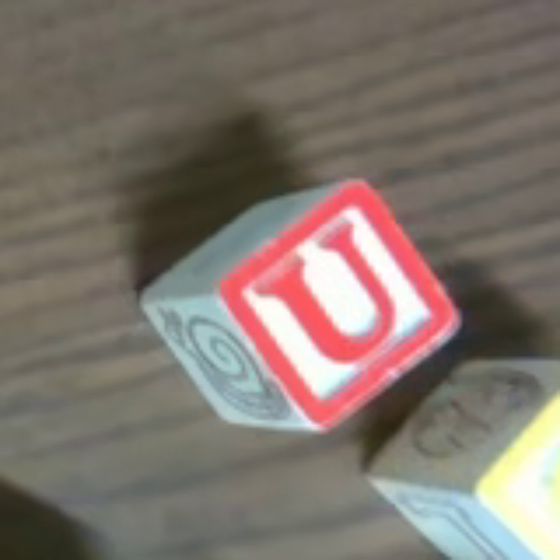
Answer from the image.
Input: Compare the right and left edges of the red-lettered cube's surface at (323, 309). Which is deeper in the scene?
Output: Right
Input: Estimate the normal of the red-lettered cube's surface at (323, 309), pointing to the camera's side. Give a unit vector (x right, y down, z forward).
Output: x=0.48, y=-0.06, z=-0.88
